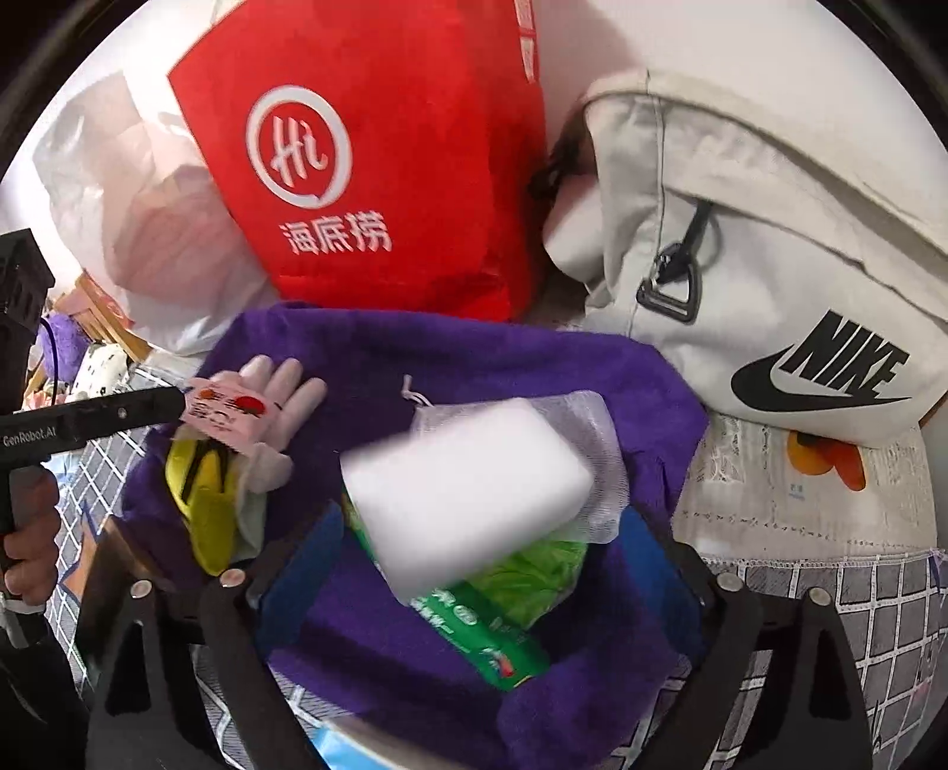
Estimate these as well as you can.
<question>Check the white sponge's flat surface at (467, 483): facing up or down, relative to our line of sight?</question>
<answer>Up.</answer>
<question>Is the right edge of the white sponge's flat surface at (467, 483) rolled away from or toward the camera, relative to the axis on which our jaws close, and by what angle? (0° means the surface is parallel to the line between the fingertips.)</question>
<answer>0°.</answer>
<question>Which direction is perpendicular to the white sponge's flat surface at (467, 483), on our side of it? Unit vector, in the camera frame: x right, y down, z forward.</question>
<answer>x=-0.01, y=-0.65, z=-0.76</answer>
